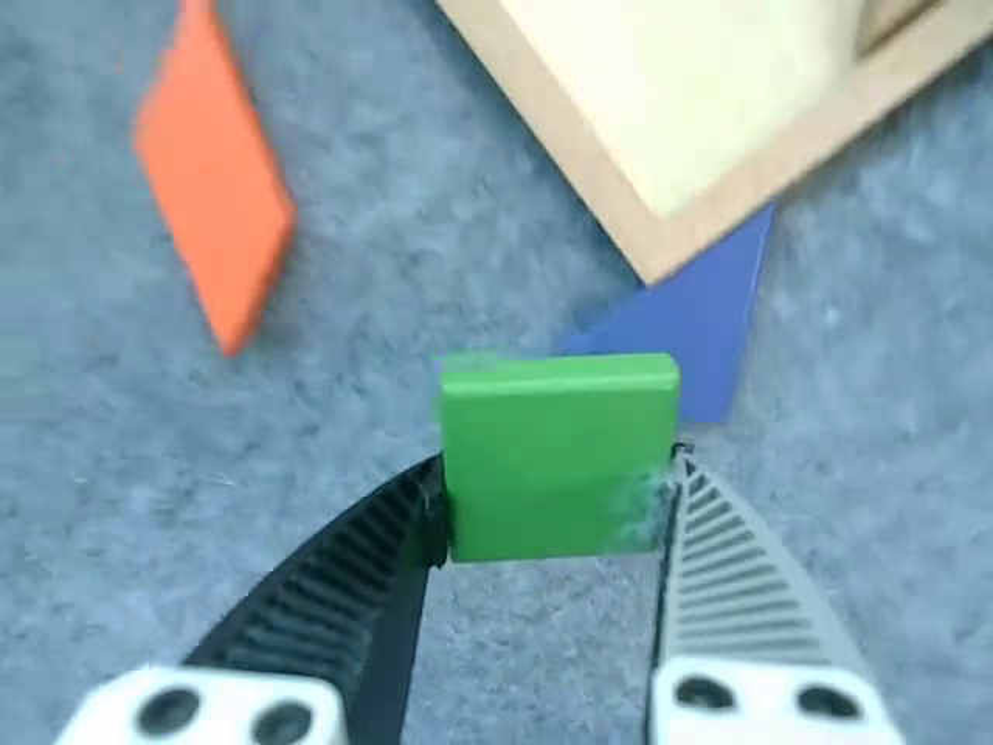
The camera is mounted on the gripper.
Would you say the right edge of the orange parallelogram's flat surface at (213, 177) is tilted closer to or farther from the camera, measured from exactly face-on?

Closer.

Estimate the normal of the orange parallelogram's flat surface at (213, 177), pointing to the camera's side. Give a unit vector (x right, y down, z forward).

[-0.13, 0.20, -0.97]

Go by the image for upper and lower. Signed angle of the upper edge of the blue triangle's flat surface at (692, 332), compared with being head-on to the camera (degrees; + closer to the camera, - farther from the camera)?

7

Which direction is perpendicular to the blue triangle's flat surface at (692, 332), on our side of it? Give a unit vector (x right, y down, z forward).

[-0.03, 0.18, -0.98]

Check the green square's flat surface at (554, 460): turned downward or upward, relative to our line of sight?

Down.

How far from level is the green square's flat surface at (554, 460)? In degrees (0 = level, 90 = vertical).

8 deg.

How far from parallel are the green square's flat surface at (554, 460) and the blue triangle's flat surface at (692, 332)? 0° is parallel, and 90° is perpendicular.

8 deg.

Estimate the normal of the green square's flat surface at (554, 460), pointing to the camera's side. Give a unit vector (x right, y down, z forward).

[-0.02, 0.32, -0.95]

